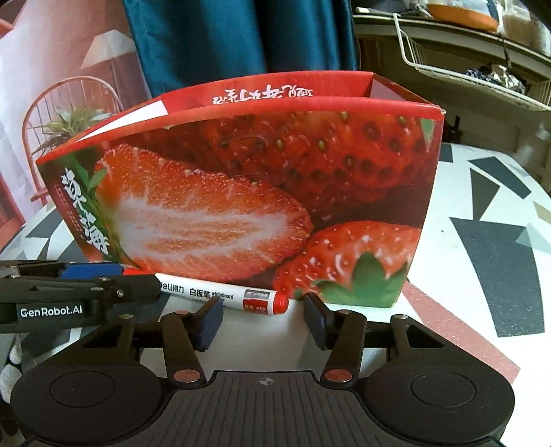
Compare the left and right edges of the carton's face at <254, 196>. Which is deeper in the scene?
Left.
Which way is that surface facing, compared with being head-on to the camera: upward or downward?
Down.
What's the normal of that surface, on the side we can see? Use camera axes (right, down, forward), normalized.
(-0.23, 0.59, -0.77)
